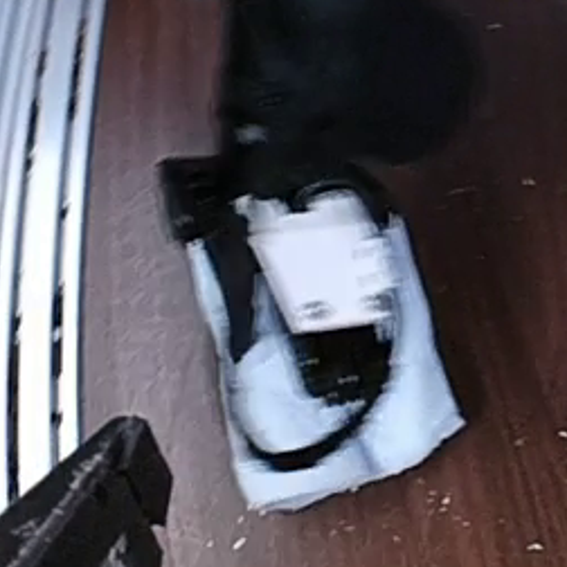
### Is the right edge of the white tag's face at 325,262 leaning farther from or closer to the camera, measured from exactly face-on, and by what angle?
Farther by 2 degrees.

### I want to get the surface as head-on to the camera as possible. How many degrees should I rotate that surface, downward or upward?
Turn it down by 43 degrees.

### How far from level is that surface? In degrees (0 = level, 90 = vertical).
25 degrees.

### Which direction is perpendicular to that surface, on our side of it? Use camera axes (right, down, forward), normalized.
(-0.01, -0.66, -0.75)

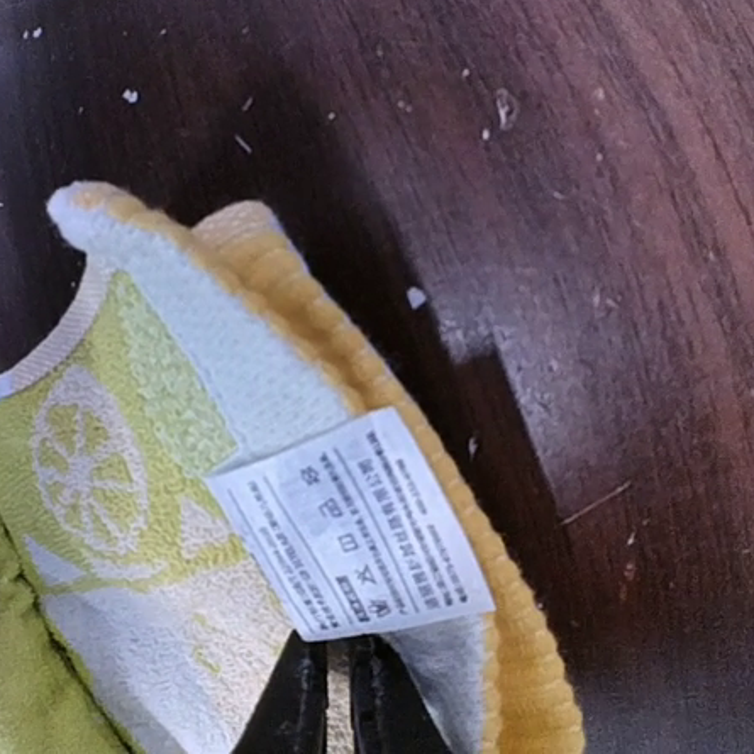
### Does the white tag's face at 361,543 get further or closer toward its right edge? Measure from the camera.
Closer.

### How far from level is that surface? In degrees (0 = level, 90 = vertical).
8 degrees.

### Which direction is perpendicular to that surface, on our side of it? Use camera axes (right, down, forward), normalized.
(-0.36, 0.23, -0.90)

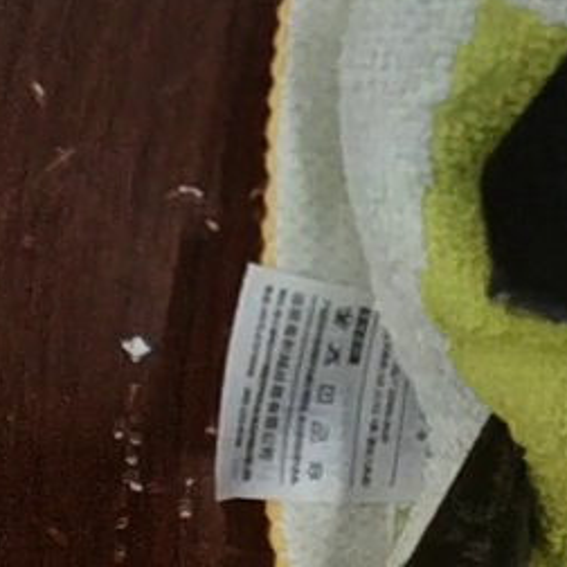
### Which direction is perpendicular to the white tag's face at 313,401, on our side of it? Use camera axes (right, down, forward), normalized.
(0.27, 0.08, -0.96)

